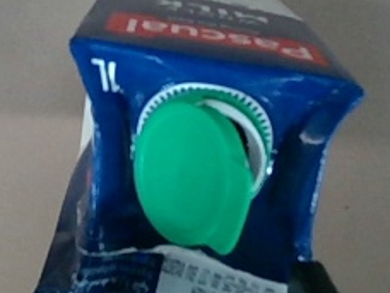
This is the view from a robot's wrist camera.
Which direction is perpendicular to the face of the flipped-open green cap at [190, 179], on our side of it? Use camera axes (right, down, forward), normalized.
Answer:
(-0.49, 0.11, -0.87)
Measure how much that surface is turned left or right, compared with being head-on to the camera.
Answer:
left by 30°
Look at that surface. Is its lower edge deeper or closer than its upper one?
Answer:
deeper
